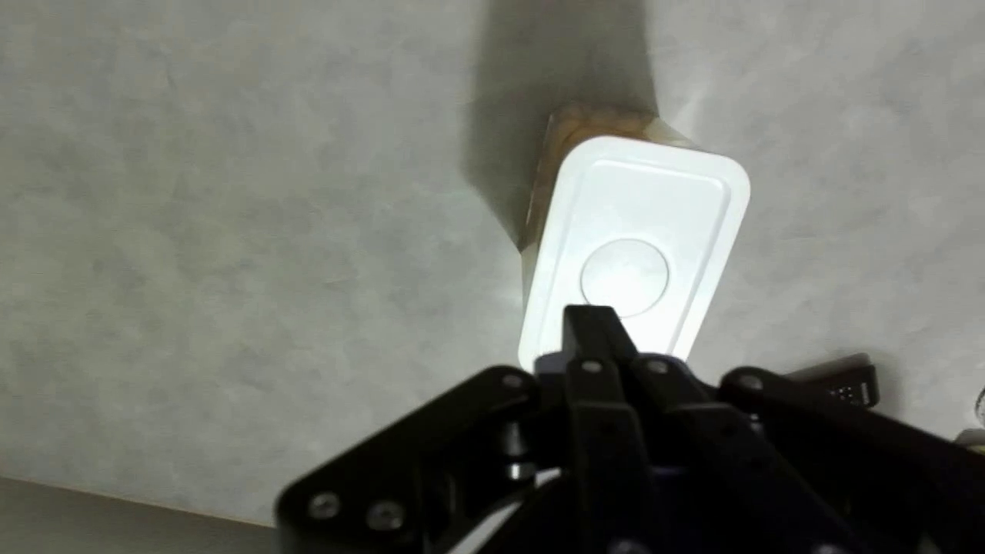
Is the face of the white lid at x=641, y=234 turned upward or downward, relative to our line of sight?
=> Downward
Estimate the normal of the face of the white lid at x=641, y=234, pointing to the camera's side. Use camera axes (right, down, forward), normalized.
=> x=-0.03, y=0.46, z=-0.89
